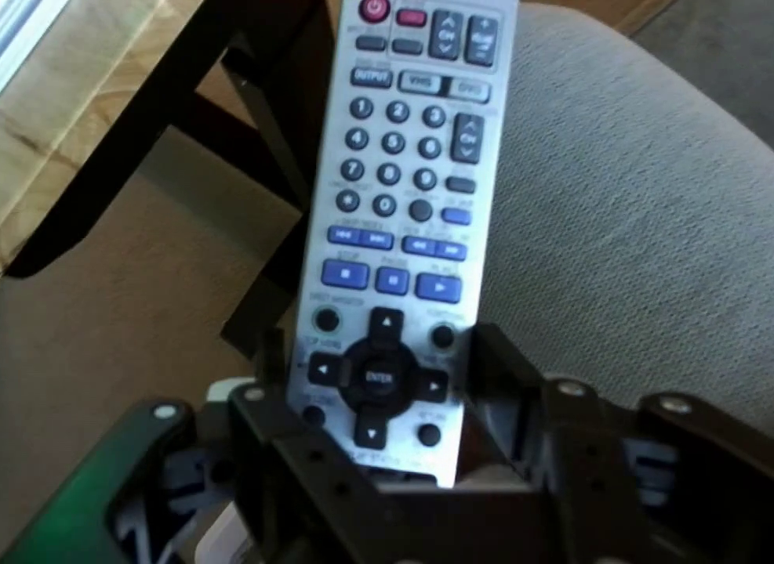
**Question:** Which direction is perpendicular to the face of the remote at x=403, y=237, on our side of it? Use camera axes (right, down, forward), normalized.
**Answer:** [0.14, -0.06, -0.99]

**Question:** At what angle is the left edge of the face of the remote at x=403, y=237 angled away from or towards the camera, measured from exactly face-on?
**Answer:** Towards the camera by 9°

